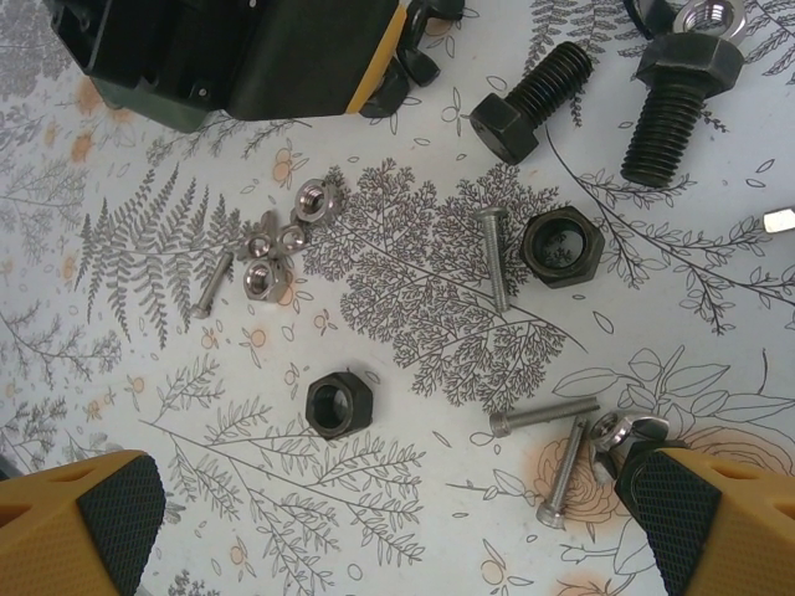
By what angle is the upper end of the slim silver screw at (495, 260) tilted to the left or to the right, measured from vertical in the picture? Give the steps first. Ends: upper (488, 207); lower (502, 312)
Result: 8 degrees left
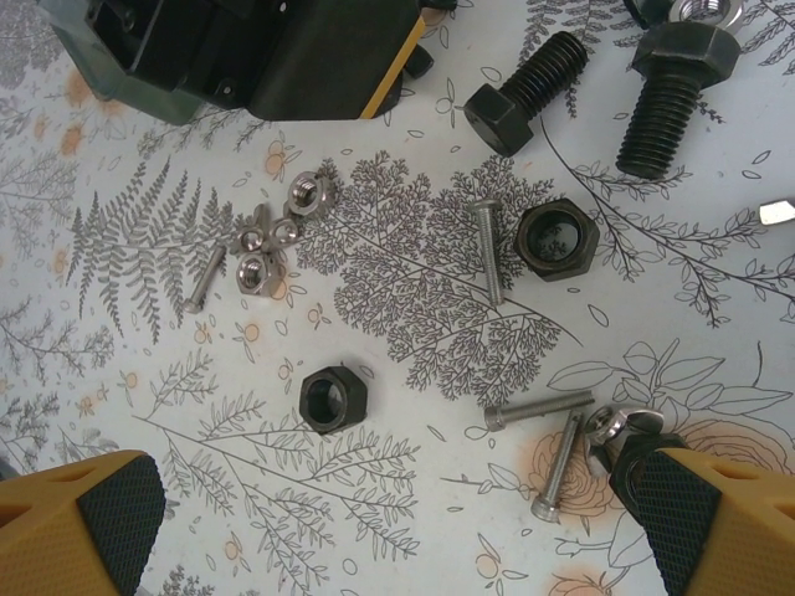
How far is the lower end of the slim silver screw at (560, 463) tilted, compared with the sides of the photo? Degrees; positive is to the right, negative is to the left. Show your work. Ends: lower (542, 519); upper (577, 409)
Result: -18
